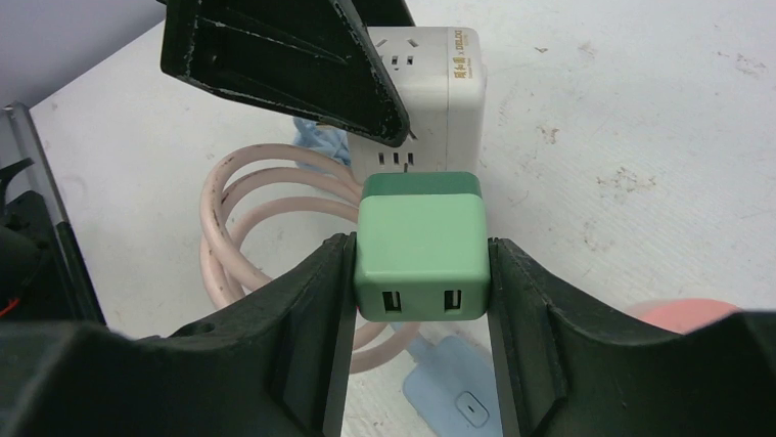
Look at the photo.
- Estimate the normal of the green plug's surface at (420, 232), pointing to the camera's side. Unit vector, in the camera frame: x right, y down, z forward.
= (-0.08, -0.52, -0.85)
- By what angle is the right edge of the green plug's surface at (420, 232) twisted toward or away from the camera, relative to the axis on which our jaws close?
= Toward by 1 deg.
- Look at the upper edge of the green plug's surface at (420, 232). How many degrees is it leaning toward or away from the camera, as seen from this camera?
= Away by 30 deg.
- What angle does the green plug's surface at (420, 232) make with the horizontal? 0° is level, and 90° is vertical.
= 13 deg.
